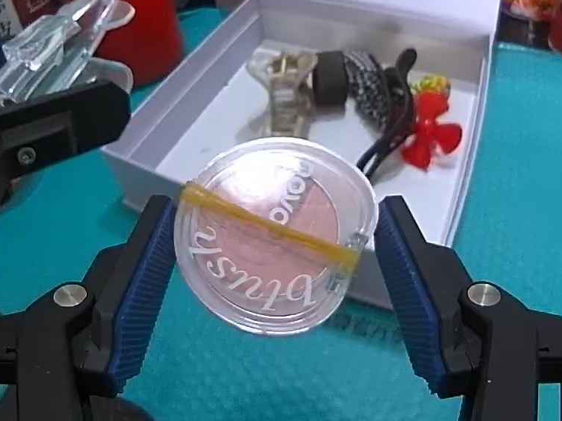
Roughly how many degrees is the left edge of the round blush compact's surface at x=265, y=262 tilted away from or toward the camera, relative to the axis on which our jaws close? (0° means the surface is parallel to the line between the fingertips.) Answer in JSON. {"direction": "toward", "degrees": 1}
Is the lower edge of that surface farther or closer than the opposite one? Closer.
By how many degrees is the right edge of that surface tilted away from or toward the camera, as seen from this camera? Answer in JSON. {"direction": "none", "degrees": 0}
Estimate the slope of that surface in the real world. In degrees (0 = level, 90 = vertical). 16°.
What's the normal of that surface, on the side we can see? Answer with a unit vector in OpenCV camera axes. x=0.03, y=-0.36, z=-0.93
